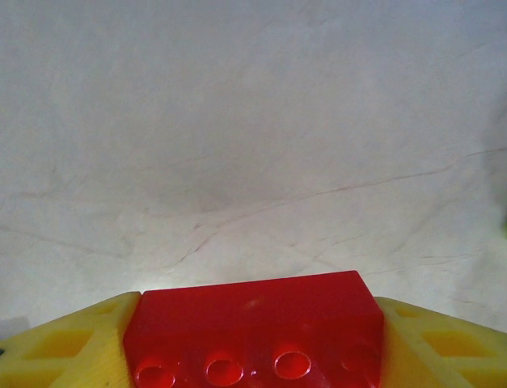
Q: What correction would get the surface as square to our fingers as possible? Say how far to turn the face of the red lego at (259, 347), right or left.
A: Turn it 2° left.
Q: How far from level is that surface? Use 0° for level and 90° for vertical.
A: 9°.
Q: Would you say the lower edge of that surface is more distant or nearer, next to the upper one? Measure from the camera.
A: More distant.
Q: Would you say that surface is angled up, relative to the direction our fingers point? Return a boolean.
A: True
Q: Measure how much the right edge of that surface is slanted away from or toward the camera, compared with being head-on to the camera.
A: 3° away from the camera.
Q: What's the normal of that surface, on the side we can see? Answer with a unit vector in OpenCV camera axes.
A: (0.03, 0.08, -1.00)
